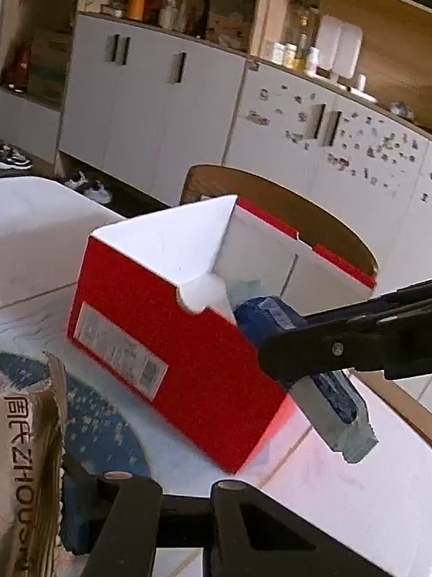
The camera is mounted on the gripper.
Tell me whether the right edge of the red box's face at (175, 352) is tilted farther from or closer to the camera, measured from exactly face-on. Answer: Closer to the camera
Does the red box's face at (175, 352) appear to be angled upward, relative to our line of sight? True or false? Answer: False
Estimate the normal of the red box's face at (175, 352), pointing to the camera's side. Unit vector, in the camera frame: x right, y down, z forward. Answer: x=-0.47, y=0.23, z=-0.86
